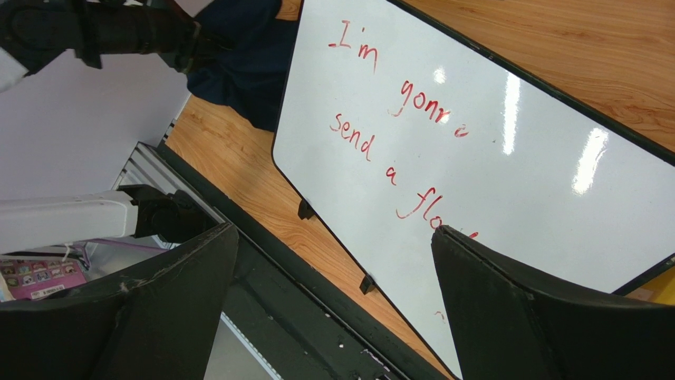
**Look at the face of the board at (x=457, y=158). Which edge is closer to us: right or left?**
The right edge.

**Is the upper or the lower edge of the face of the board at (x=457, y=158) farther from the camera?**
The lower edge.

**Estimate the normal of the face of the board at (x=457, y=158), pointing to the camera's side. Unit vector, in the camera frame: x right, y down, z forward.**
(-0.75, 0.26, -0.61)

